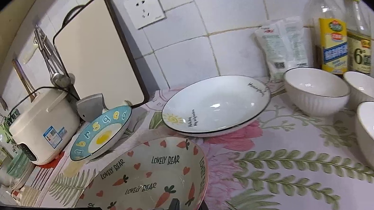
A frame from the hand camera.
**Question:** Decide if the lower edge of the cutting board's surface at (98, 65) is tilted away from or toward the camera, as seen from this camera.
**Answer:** away

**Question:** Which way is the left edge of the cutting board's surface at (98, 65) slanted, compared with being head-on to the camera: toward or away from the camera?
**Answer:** away

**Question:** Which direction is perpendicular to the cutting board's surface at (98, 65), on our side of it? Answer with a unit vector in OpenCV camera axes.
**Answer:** (-0.29, 0.41, -0.86)

